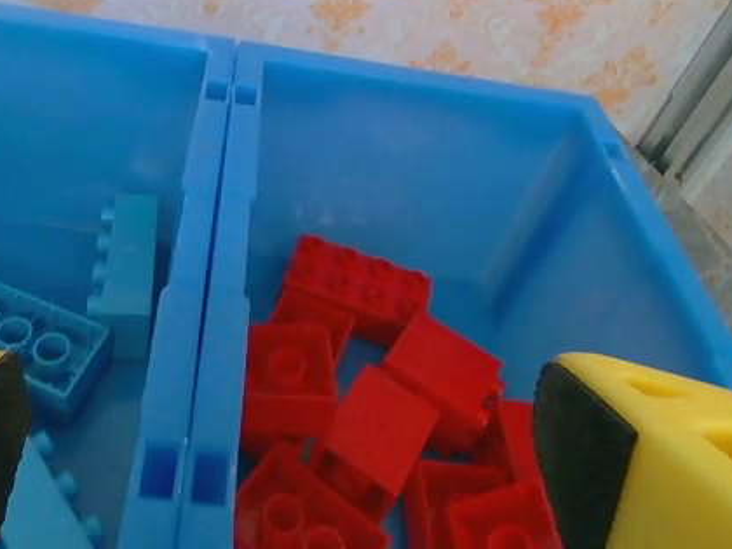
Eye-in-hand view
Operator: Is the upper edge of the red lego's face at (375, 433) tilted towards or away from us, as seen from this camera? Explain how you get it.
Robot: Normal (right, down, forward): x=0.25, y=-0.64, z=-0.72
Result: Away from us
